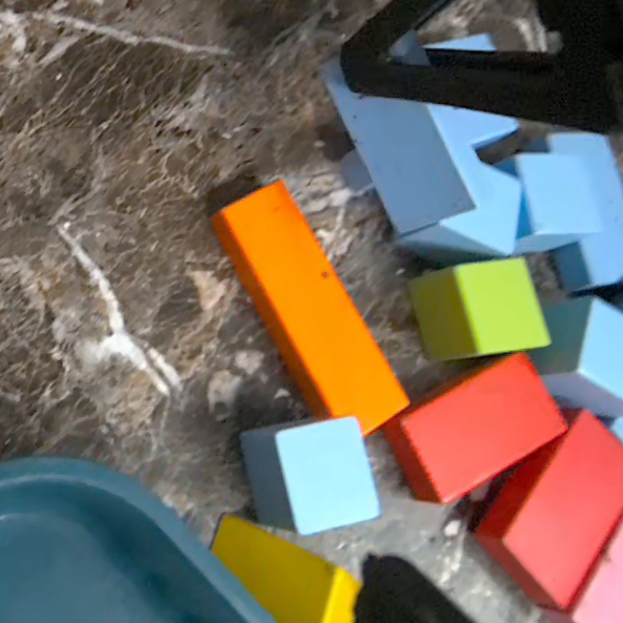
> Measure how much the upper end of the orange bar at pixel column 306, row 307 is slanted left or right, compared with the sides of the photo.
left by 29 degrees
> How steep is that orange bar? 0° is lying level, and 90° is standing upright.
0 degrees
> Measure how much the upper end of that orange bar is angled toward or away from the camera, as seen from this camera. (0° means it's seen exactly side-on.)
toward the camera by 3 degrees
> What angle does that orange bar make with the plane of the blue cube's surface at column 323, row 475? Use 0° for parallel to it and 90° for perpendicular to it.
1 degree
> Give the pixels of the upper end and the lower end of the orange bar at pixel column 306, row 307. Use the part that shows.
column 245, row 195 and column 373, row 431
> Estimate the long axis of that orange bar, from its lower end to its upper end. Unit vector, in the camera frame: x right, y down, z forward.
x=-0.47, y=-0.88, z=-0.06
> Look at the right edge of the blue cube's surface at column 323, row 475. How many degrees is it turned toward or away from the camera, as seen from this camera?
away from the camera by 27 degrees
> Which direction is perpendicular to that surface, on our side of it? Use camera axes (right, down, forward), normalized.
x=0.44, y=-0.15, z=-0.88
